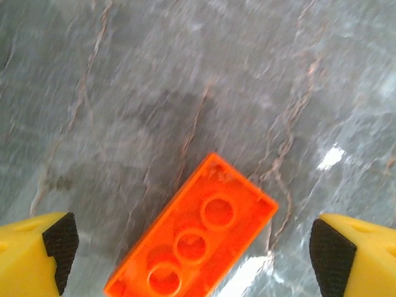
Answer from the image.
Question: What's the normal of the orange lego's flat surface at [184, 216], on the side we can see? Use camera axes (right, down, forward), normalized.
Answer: x=0.08, y=0.13, z=-0.99

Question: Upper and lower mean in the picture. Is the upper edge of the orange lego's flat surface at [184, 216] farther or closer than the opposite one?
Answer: closer

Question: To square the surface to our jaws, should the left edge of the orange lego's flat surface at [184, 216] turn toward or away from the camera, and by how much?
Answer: turn it away from the camera by 4 degrees

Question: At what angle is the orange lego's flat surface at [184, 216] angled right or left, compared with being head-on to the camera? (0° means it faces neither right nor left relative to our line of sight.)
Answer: right by 2 degrees

